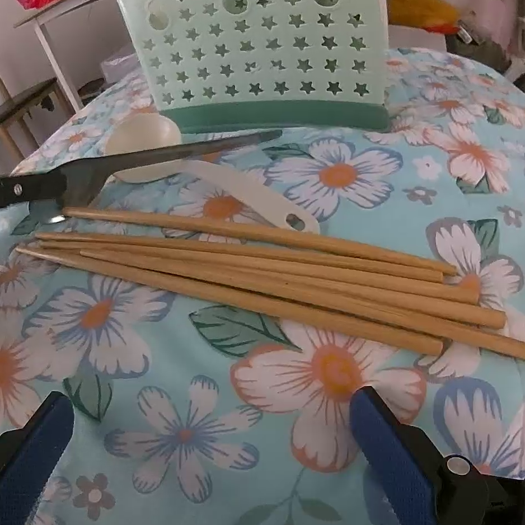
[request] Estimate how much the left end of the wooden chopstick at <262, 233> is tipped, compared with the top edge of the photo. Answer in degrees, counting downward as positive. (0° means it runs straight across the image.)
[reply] -9
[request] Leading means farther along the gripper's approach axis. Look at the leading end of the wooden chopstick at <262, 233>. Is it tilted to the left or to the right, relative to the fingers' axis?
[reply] left
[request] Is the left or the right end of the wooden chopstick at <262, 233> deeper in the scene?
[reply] left
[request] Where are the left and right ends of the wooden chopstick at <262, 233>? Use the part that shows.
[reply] <62, 212> and <457, 271>
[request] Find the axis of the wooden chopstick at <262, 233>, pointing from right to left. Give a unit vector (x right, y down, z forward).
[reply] x=-0.93, y=-0.17, z=0.34
